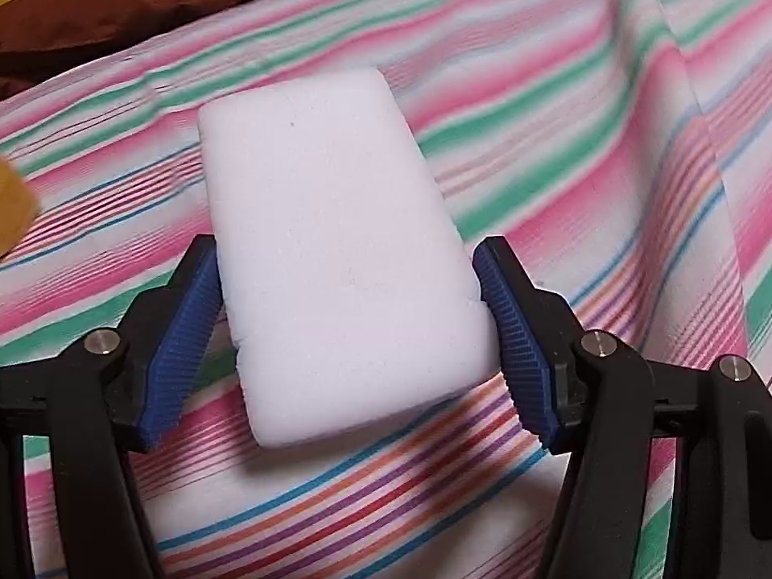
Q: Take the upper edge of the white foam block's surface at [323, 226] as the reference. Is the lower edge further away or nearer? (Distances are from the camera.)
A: Nearer
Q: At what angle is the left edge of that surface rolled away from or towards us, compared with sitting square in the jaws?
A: 1 degree away
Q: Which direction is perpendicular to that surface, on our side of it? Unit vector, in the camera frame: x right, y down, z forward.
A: x=0.06, y=-0.35, z=-0.93
